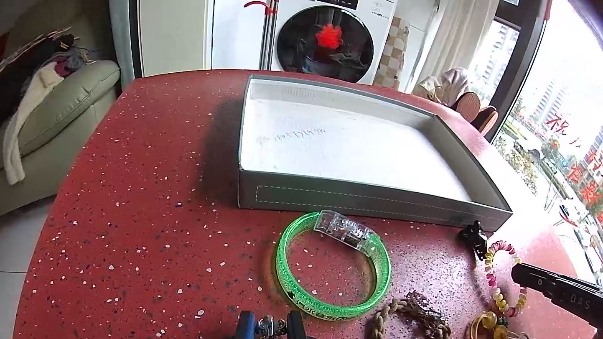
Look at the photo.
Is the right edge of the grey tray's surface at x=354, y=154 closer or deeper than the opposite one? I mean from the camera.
deeper
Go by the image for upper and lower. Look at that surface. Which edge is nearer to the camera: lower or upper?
lower
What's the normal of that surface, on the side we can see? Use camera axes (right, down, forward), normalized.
x=0.19, y=-0.78, z=-0.59
